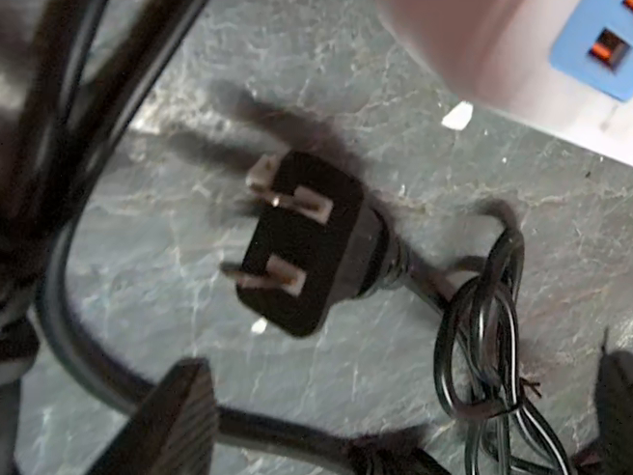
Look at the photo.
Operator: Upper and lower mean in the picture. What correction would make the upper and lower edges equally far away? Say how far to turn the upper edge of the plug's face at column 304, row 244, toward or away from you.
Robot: Turn it 3 deg toward me.
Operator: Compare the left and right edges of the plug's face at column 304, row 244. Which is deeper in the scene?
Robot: The left edge.
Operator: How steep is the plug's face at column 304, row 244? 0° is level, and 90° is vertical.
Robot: 74 deg.
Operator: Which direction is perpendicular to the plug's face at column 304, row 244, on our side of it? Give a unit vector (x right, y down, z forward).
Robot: [-0.44, -0.06, -0.89]
